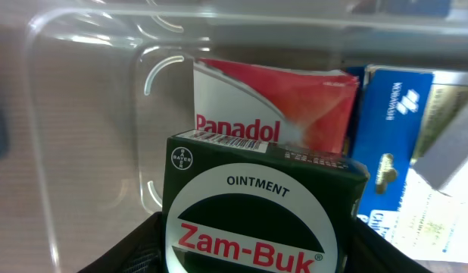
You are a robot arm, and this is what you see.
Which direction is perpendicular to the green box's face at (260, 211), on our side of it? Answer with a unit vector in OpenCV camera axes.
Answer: [-0.19, 0.11, -0.98]
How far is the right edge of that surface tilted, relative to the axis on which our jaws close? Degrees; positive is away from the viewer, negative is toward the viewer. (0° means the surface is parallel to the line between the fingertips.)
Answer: -9
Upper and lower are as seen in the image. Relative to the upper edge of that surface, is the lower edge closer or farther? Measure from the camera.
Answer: Farther.
